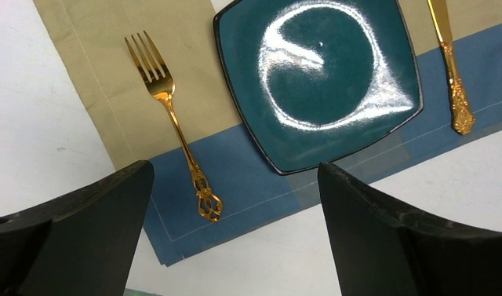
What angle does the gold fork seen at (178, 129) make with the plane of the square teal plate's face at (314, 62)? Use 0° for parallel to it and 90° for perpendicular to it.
0 degrees
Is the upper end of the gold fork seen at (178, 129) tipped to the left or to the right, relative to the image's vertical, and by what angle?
left by 22 degrees
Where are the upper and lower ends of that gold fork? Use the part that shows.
(139, 32) and (216, 221)
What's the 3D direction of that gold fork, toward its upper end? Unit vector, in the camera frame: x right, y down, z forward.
x=-0.33, y=-0.91, z=-0.25
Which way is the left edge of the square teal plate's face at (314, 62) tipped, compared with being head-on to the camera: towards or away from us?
towards
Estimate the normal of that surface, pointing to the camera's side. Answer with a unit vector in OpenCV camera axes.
x=0.13, y=0.23, z=-0.97
